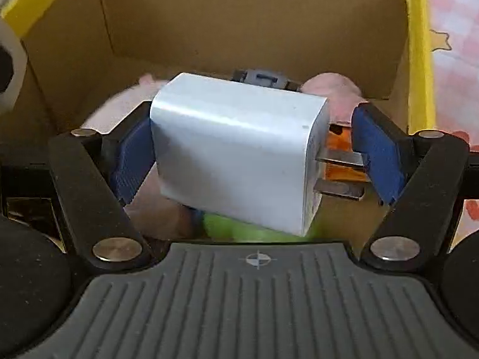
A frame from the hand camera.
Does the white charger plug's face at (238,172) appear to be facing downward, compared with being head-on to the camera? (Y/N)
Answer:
Y
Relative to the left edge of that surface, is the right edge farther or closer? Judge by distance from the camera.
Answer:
closer
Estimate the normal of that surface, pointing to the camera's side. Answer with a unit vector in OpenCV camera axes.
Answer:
x=-0.33, y=0.68, z=-0.65
